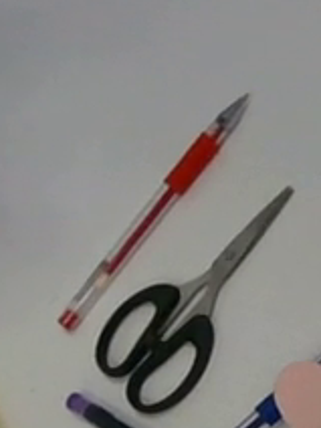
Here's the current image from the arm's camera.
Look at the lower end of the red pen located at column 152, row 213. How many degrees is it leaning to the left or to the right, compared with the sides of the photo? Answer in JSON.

{"direction": "left", "degrees": 39}

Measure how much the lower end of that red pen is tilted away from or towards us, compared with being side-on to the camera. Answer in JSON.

{"direction": "away", "degrees": 6}

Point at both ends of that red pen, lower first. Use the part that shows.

column 62, row 326 and column 247, row 96

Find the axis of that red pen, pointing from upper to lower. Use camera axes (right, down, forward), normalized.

[-0.64, 0.76, 0.09]

